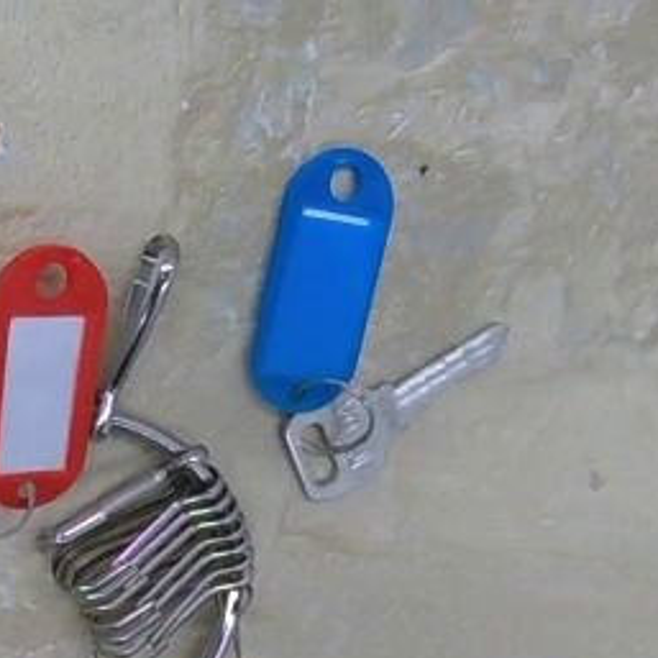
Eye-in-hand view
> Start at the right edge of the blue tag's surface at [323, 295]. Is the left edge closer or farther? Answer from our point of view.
Closer
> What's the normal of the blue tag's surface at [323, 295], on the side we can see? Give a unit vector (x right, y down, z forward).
x=0.42, y=0.15, z=-0.89
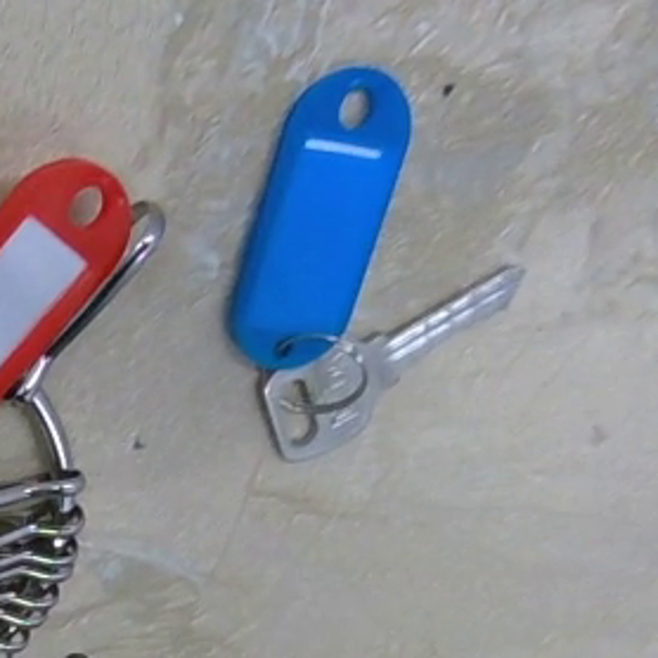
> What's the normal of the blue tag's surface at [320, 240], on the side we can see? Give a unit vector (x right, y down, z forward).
x=0.49, y=0.27, z=-0.83
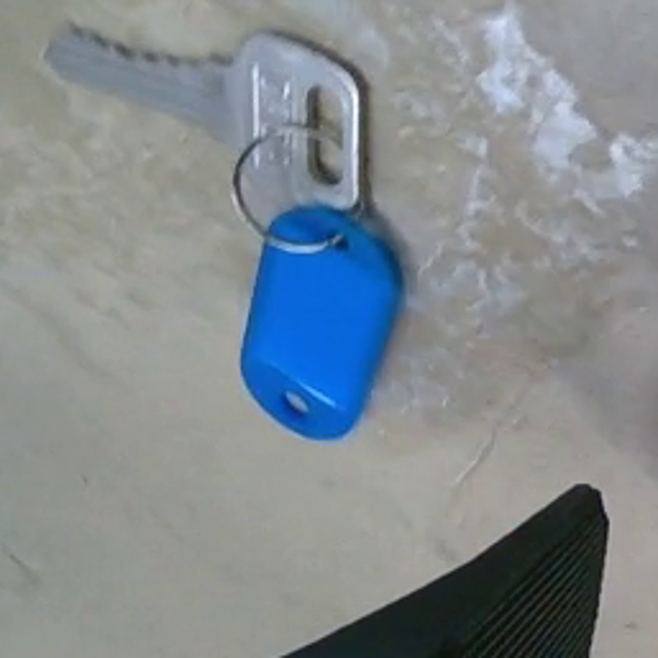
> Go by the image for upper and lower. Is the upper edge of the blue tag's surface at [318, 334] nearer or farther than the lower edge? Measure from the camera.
Nearer
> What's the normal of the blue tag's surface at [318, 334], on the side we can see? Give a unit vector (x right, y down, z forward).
x=-0.54, y=0.44, z=-0.72
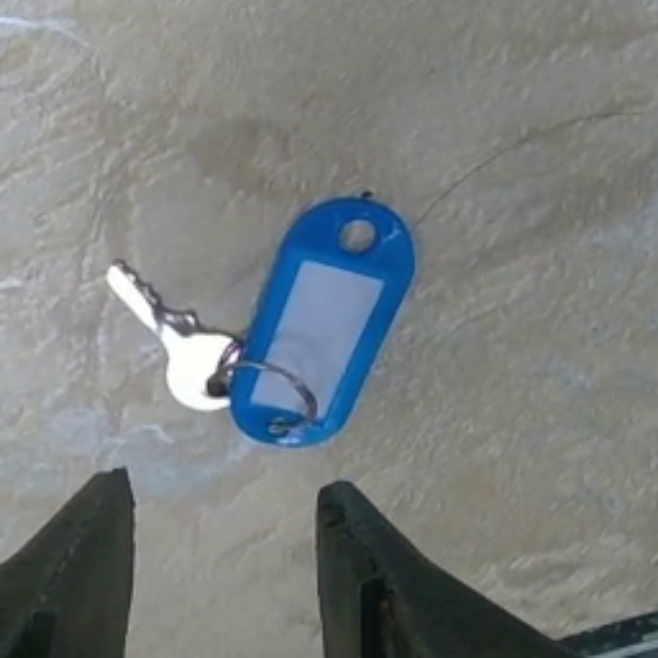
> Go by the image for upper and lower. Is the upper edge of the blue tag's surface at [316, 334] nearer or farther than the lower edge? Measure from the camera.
Nearer
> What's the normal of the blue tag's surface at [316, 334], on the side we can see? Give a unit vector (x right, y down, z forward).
x=0.04, y=0.48, z=-0.88
